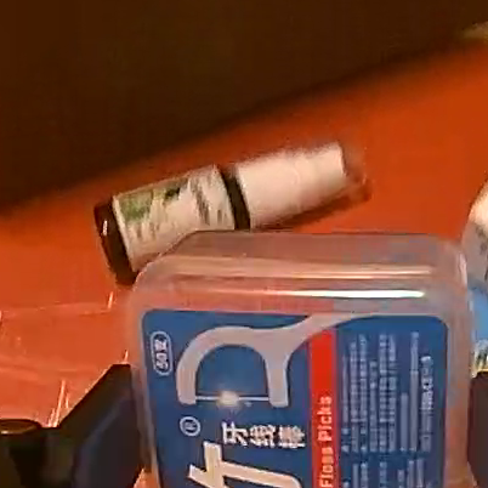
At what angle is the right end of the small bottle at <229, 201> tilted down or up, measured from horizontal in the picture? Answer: Up by 14 degrees
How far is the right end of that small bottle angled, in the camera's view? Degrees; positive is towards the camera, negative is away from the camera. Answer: -14
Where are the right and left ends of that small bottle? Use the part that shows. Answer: <361, 168> and <97, 233>
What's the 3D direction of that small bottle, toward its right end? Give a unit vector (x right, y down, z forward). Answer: x=0.94, y=-0.25, z=0.24
